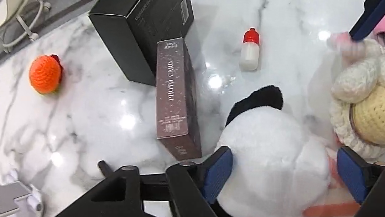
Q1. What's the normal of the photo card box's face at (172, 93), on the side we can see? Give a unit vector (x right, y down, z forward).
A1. x=-0.17, y=-0.42, z=-0.89

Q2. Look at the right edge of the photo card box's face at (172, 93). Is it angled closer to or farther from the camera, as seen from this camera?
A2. Closer.

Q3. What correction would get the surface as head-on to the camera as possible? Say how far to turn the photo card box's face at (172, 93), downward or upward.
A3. Turn it down by 29°.

